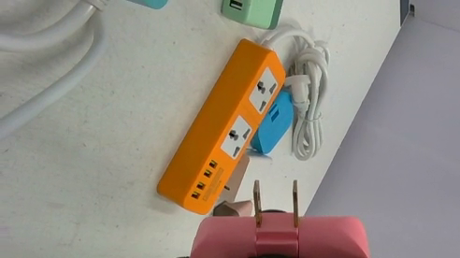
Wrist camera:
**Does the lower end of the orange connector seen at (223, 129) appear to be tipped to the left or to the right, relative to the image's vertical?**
to the left

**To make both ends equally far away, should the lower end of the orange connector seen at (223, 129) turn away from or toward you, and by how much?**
turn it away from me by 7°

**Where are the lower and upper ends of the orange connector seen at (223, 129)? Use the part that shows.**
(180, 205) and (268, 48)

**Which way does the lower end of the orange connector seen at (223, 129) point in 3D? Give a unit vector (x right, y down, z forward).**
(-0.50, 0.86, -0.13)

